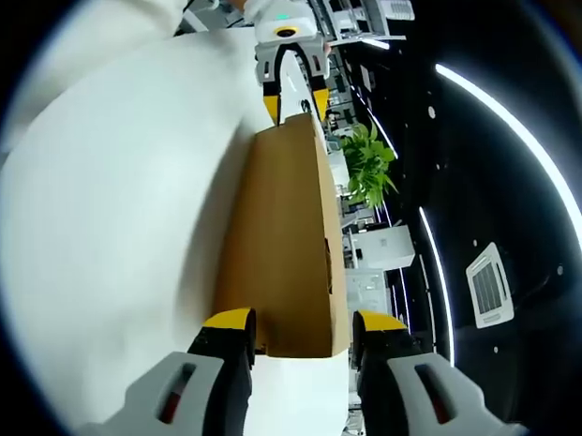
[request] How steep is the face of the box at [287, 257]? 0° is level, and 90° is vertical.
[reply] 88°
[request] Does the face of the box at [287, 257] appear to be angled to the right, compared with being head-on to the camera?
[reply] No
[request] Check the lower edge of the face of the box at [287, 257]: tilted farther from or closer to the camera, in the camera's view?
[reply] Closer
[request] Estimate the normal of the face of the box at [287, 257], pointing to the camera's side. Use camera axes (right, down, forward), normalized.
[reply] (-0.41, -0.55, -0.73)
